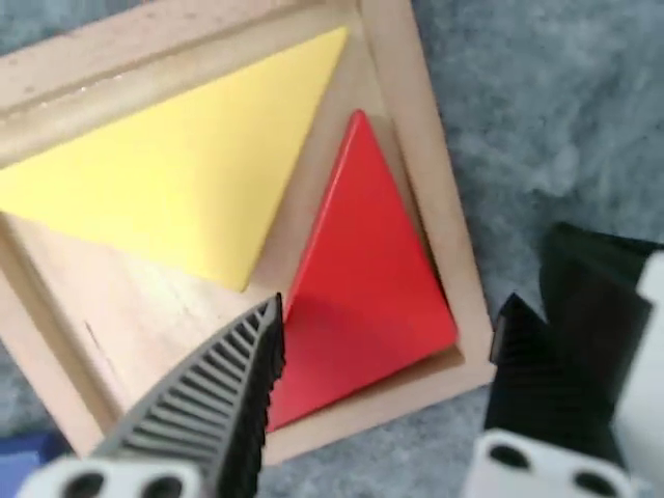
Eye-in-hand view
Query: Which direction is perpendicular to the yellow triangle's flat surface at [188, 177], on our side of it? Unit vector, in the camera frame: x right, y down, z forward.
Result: x=0.09, y=0.25, z=-0.96
